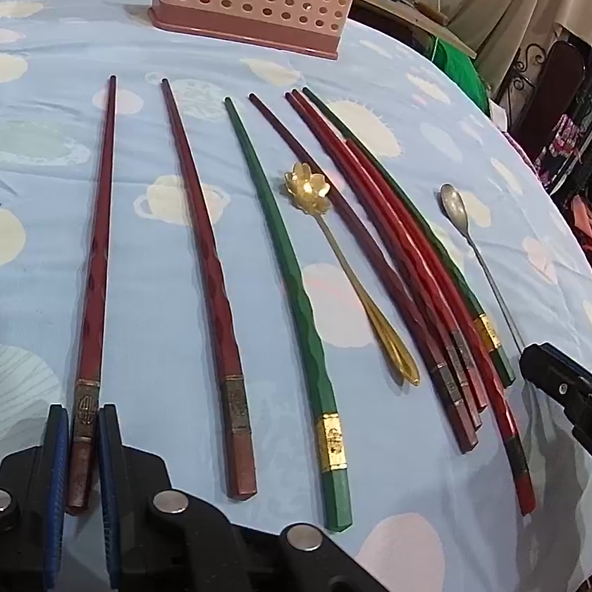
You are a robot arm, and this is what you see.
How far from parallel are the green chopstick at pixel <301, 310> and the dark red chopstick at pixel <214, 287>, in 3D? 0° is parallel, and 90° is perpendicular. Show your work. Ends: lower <339, 531>; upper <225, 98>
Axis, upper to lower (right, down, forward): [0.24, 0.82, -0.52]
Other ends: upper <162, 79>; lower <244, 499>
Other axis, lower to upper: [-0.26, -0.82, 0.51]
Result: 1°.
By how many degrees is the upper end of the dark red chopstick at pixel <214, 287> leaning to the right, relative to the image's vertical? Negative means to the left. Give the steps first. Ends: upper <162, 79>; lower <244, 499>
Result: -11
